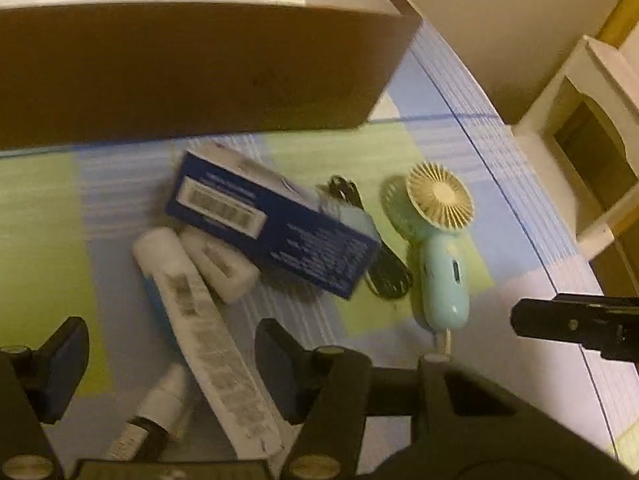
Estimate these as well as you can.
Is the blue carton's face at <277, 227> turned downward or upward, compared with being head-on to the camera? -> Downward
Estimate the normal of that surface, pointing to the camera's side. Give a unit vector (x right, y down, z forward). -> [0.00, 0.28, -0.96]
